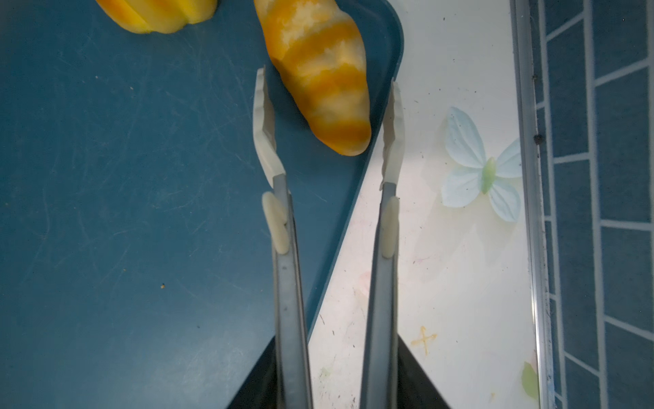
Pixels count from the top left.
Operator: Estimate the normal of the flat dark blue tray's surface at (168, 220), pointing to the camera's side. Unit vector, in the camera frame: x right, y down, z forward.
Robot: (0.12, 0.03, -0.99)
